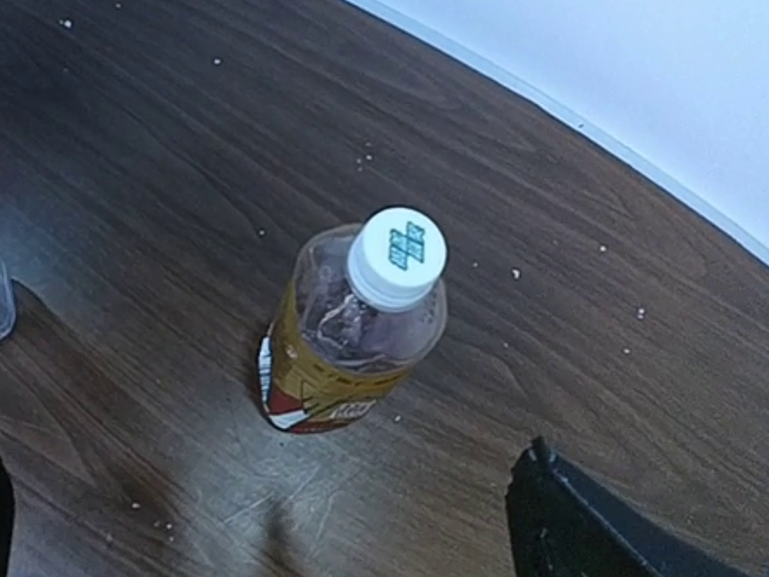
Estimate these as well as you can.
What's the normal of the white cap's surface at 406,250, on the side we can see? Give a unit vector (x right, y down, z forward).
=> (0.26, -0.35, -0.90)
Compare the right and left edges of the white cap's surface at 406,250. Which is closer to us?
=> left
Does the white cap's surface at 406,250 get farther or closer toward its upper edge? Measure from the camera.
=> farther
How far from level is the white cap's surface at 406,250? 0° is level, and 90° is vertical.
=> 0°
